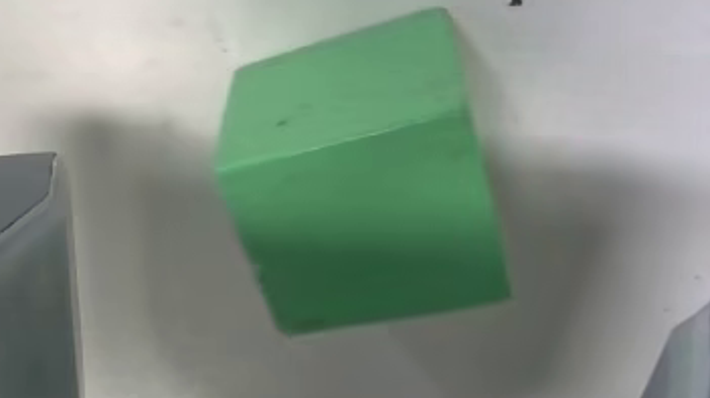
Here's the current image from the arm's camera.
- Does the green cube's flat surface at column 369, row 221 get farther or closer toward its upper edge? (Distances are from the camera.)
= closer
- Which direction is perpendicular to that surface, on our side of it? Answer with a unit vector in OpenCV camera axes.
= [0.03, 0.54, -0.84]
